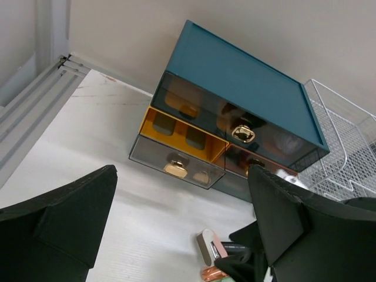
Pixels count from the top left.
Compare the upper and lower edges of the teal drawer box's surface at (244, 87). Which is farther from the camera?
upper
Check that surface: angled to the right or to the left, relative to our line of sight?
right
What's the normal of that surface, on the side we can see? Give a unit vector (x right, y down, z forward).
[0.42, -0.60, -0.68]
